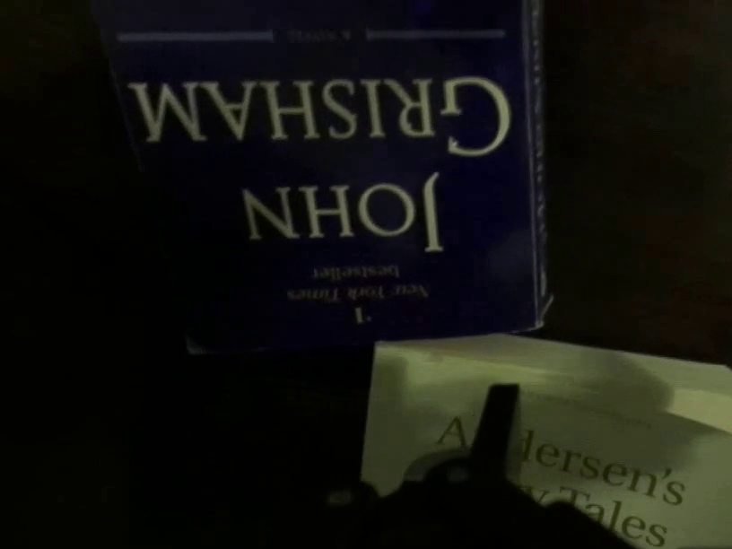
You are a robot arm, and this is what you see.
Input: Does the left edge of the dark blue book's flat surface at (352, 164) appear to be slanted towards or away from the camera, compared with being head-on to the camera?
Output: away
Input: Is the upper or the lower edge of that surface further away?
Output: lower
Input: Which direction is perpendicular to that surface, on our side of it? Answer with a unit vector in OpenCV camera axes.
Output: x=-0.17, y=0.39, z=-0.90
